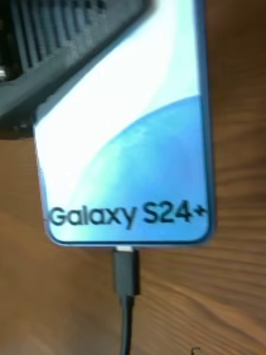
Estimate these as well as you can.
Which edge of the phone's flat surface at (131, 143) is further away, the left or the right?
left
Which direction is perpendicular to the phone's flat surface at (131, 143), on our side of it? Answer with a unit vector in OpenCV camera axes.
[-0.32, 0.10, -0.94]
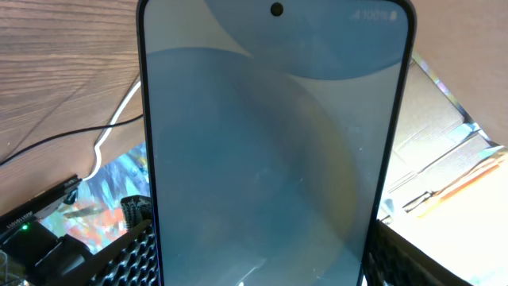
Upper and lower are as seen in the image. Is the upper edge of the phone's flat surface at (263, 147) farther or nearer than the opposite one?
nearer
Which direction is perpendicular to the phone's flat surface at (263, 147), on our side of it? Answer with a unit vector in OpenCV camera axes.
[-0.03, 0.29, -0.96]
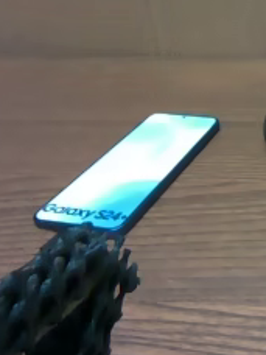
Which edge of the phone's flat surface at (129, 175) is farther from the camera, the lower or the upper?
upper
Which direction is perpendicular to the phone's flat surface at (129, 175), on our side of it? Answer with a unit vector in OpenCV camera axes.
[-0.25, -0.81, -0.53]
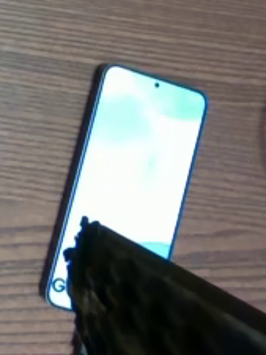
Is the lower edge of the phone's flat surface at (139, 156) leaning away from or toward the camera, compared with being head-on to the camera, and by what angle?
8° away
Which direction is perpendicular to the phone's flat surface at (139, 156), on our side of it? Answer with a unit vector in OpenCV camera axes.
[0.62, 0.14, -0.77]
